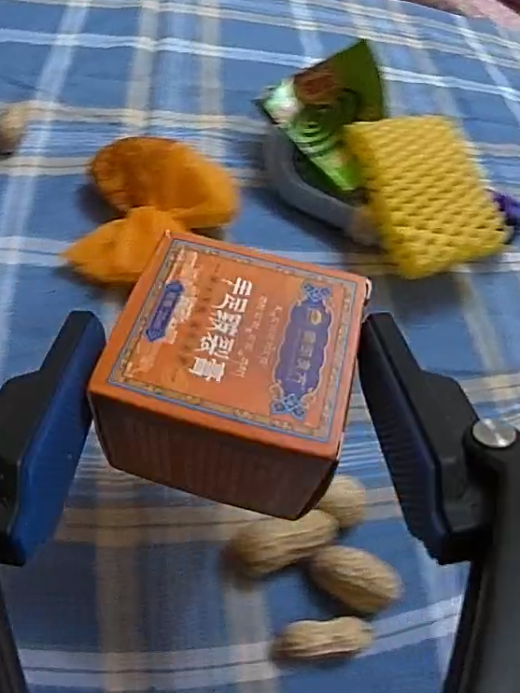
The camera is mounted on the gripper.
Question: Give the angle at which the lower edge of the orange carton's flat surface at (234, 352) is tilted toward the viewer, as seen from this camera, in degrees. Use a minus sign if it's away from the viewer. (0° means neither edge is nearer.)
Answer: 31

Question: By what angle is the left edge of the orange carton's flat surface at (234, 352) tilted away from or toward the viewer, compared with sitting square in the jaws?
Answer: 2° toward the viewer

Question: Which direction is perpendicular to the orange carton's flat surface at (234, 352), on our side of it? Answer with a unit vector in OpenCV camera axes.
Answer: [0.09, -0.52, -0.85]

